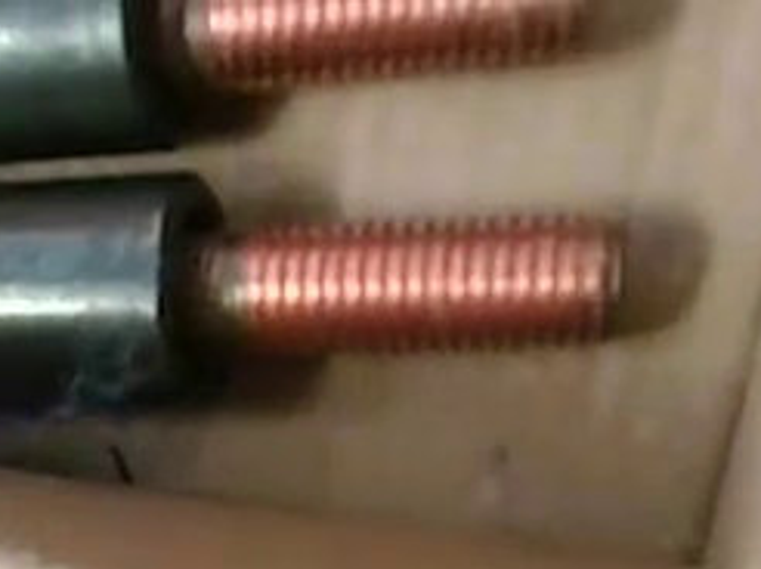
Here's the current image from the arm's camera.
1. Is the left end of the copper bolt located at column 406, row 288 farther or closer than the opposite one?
Farther
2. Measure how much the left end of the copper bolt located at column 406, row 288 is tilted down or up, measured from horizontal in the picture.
Down by 2 degrees
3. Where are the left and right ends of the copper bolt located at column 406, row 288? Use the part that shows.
column 202, row 296 and column 621, row 279
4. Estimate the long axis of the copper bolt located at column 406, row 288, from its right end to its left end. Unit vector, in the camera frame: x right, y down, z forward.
(-0.98, 0.01, 0.17)
